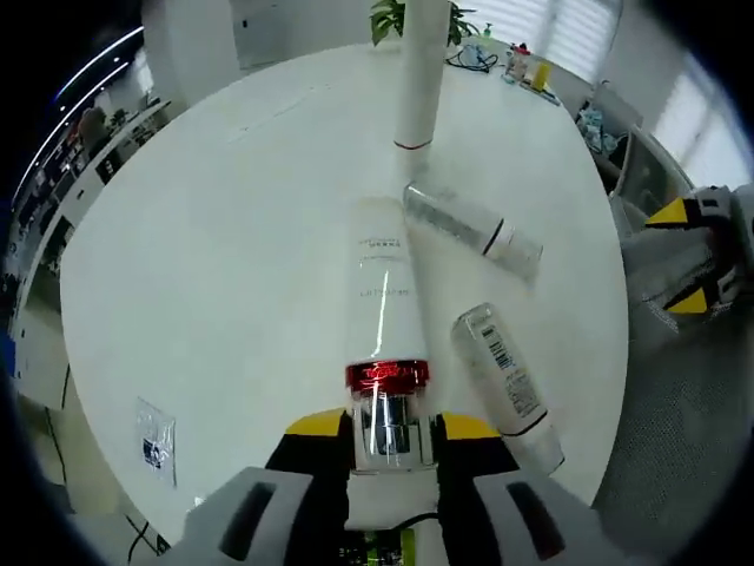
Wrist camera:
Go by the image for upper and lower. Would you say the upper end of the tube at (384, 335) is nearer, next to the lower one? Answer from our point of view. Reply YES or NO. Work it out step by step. Ends: upper (376, 197); lower (394, 471)
Axis, lower to upper (right, down, forward): (-0.04, -0.83, 0.56)
Result: NO
